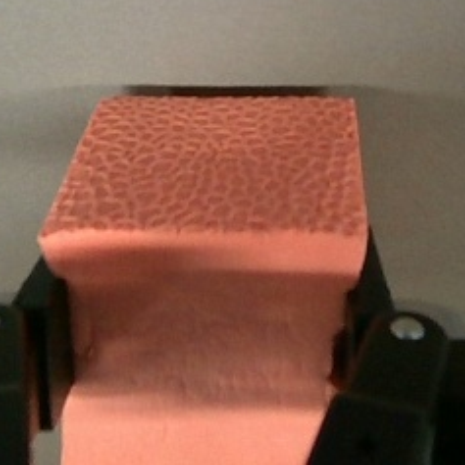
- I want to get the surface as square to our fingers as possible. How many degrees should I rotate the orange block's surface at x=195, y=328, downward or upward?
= Turn it upward by 11°.
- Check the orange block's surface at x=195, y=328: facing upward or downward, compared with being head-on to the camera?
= Downward.
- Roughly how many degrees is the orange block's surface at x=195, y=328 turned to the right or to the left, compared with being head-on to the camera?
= To the left by 6°.
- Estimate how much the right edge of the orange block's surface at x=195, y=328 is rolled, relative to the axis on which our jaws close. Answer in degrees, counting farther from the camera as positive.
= -1
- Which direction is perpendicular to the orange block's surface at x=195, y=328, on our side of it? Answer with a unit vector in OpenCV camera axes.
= [-0.04, 0.54, -0.84]
